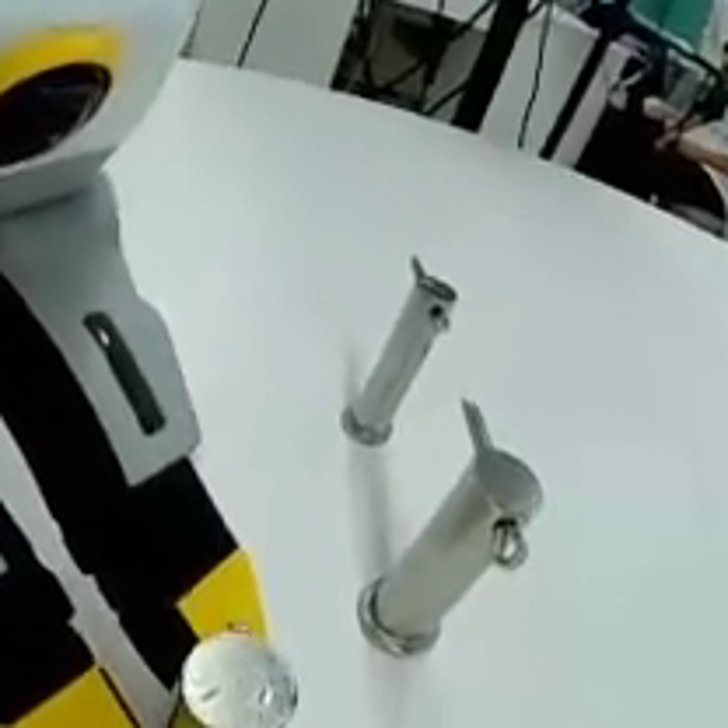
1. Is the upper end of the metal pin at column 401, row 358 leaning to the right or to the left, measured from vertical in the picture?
to the right
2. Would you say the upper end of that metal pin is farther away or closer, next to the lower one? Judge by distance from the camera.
closer
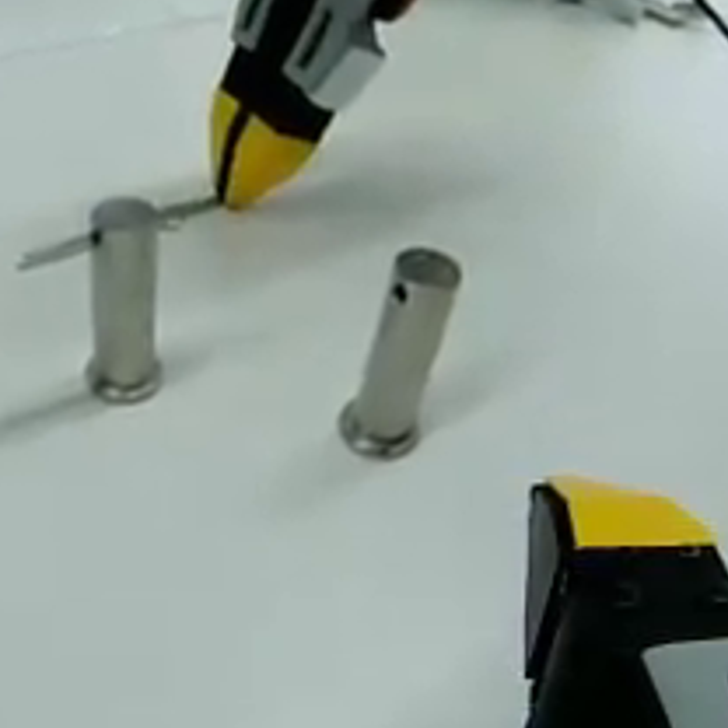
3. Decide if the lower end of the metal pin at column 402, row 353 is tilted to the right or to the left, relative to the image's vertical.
to the left
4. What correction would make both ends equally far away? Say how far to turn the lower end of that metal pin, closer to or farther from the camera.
turn it 41 deg closer to the camera
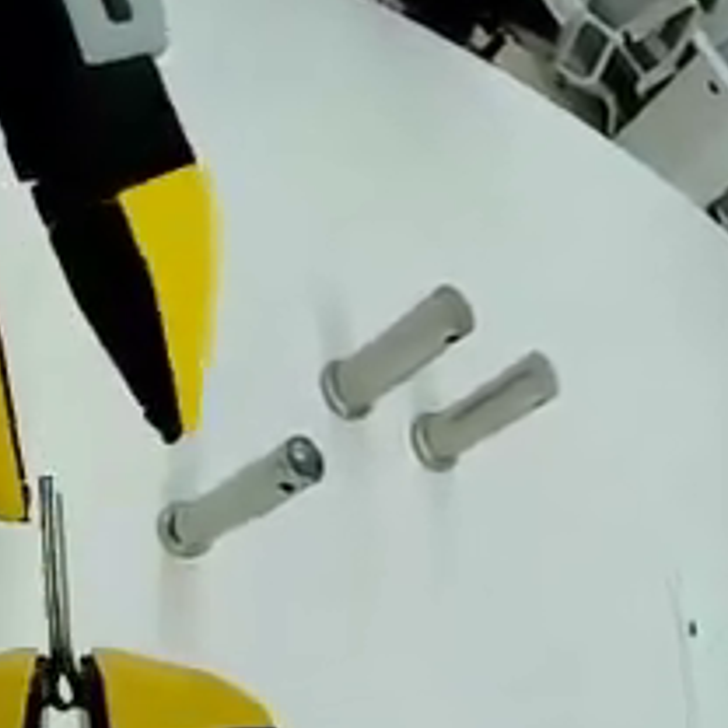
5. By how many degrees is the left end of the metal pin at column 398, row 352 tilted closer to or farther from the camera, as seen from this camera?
36 deg farther from the camera
